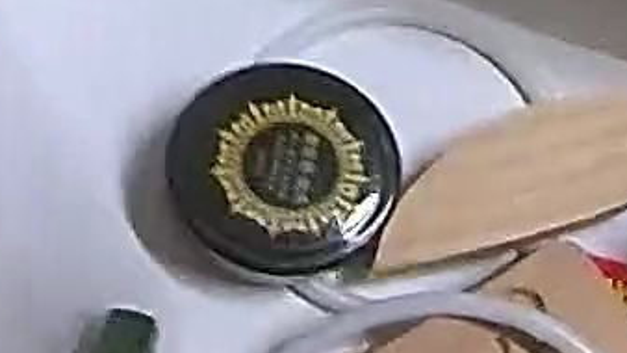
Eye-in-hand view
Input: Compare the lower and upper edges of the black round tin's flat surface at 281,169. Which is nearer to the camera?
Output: The lower edge
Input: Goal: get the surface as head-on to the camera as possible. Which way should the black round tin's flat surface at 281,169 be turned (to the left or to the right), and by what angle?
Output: Turn it to the left by 9 degrees
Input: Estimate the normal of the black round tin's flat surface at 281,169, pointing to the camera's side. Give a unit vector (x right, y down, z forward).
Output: [0.17, -0.25, -0.95]
